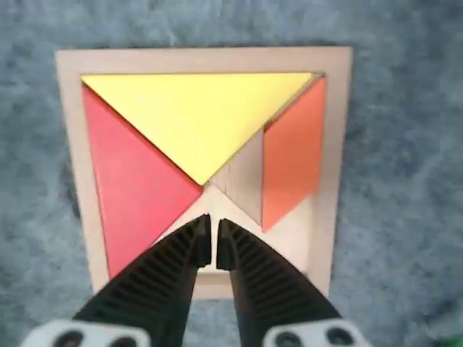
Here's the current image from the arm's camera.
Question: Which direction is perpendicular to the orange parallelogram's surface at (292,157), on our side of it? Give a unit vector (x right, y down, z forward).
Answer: [0.00, 0.28, -0.96]

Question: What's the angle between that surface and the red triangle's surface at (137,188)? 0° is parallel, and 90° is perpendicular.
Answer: 2 deg

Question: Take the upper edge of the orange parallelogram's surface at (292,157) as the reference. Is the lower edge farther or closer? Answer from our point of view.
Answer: farther

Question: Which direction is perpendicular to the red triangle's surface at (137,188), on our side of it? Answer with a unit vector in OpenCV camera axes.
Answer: [-0.04, 0.28, -0.96]

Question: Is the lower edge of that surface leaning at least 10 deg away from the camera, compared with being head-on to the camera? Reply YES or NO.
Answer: YES

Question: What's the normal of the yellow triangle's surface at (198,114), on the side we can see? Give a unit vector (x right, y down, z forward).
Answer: [-0.02, 0.24, -0.97]

